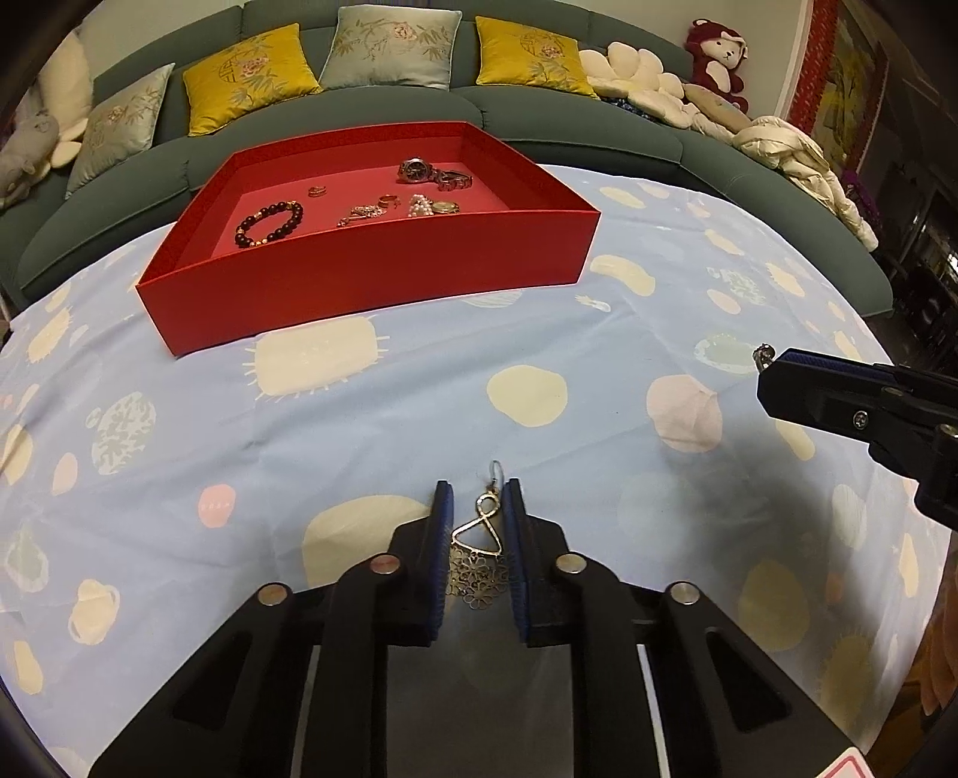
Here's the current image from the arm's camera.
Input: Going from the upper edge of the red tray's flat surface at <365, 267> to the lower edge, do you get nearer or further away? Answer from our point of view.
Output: Further away.
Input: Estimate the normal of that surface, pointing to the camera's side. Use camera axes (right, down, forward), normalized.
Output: (0.32, 0.77, -0.55)
